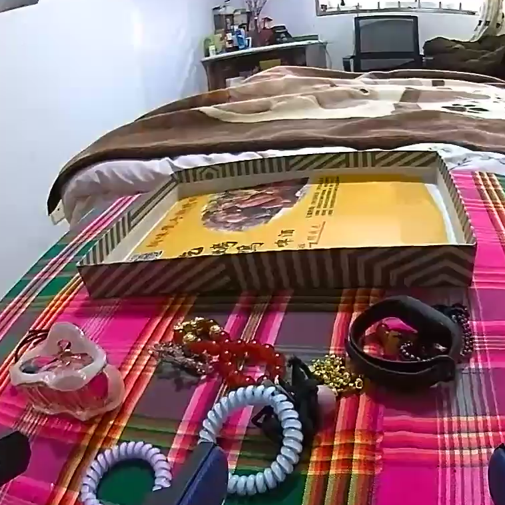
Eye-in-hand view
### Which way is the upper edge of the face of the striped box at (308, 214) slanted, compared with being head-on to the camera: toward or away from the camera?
Away.

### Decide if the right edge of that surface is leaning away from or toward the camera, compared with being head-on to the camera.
Toward.

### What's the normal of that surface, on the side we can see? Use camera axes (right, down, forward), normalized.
x=-0.19, y=-0.87, z=-0.45

